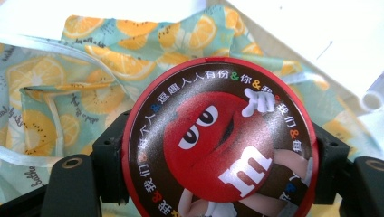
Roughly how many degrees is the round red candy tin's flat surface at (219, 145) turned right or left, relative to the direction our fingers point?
left by 2 deg
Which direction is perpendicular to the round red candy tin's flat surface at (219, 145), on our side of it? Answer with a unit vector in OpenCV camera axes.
(-0.04, -0.11, -0.99)
